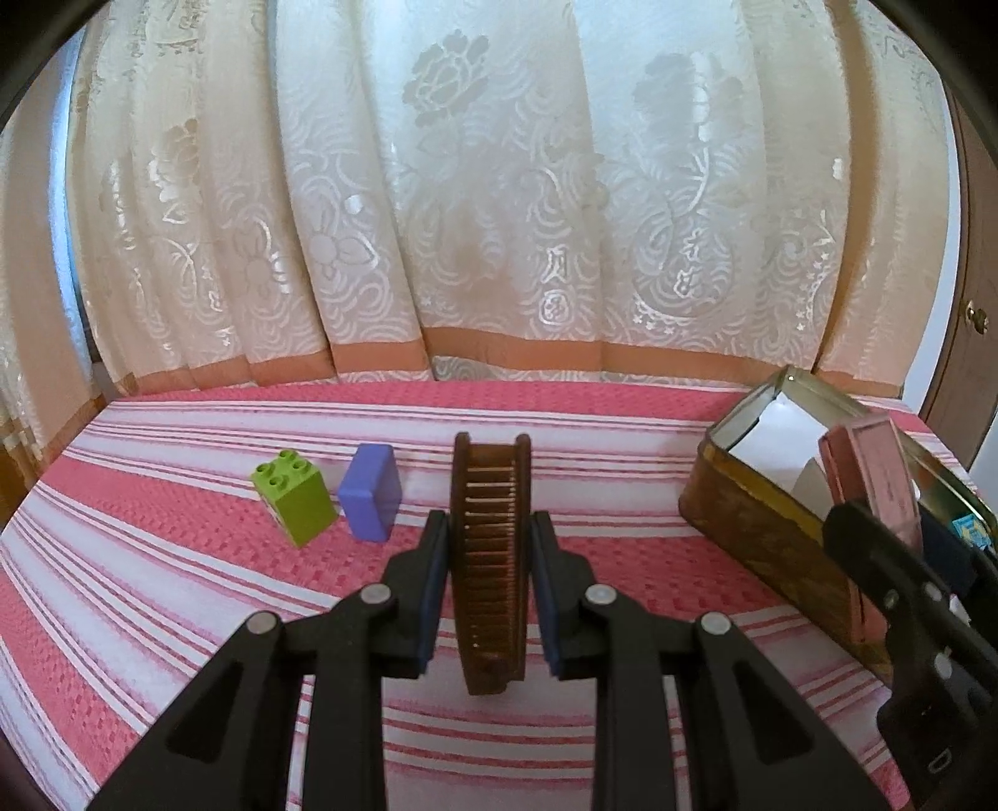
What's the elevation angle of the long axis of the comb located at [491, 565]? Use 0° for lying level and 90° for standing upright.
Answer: 48 deg
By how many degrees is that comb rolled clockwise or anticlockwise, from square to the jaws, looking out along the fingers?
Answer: 0 deg
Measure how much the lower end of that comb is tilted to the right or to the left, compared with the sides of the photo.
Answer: 1 deg to the left
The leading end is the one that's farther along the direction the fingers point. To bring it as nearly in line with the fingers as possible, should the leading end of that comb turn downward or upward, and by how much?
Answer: turn it 68 deg downward
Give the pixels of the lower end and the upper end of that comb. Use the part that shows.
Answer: [489, 695] and [492, 432]
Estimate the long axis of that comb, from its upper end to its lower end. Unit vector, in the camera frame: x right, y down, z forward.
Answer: x=-0.01, y=0.99, z=-0.17
